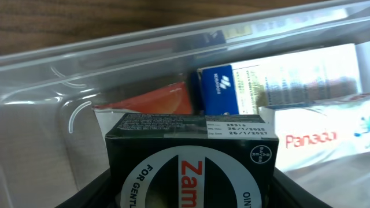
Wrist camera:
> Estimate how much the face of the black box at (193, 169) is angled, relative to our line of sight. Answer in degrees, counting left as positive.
-2
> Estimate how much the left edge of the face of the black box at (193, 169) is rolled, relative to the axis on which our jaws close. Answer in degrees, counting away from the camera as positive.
0
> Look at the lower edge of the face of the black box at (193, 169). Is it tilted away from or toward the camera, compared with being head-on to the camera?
Away from the camera.
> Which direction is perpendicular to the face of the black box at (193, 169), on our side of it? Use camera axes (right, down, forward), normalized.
[-0.01, 0.27, -0.96]
